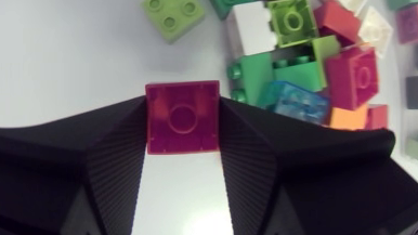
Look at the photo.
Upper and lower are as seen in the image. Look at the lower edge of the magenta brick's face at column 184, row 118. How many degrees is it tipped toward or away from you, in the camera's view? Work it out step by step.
Normal (right, down, forward): (0.07, 0.29, -0.96)
Result: 17° away
